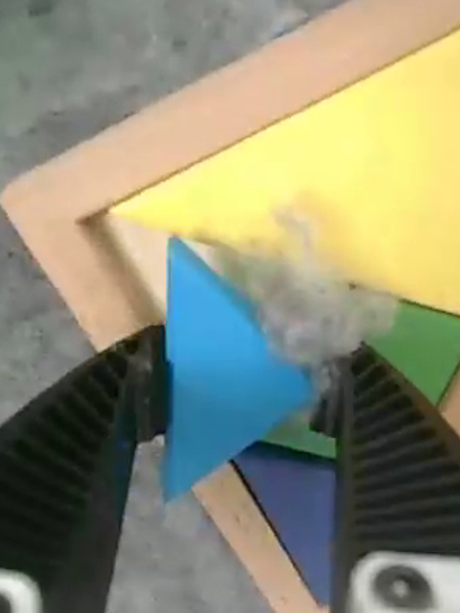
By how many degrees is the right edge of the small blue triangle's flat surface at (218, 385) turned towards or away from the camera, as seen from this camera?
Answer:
towards the camera by 7°
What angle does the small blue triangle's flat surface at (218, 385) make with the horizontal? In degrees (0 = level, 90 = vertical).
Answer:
14°
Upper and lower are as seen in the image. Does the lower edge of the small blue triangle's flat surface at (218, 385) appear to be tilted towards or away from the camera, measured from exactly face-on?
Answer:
away from the camera
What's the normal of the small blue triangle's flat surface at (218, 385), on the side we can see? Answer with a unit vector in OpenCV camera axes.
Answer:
(-0.09, 0.33, -0.94)
